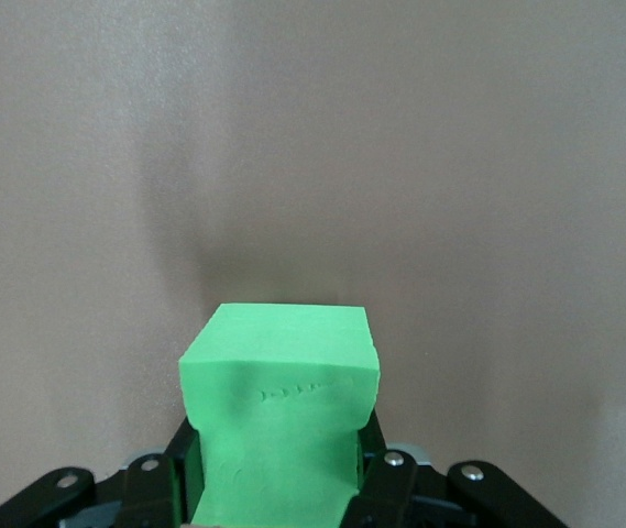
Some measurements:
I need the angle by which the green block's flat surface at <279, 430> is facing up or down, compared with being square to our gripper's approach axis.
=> 3 degrees down
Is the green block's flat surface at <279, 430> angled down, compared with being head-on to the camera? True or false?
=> true
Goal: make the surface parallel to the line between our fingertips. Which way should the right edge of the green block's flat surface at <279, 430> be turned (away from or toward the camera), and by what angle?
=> turn it 1 degree toward the camera
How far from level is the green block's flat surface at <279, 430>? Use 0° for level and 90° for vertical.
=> 6 degrees
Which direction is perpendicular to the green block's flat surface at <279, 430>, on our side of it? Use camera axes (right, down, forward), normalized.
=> [0.04, 0.17, -0.99]
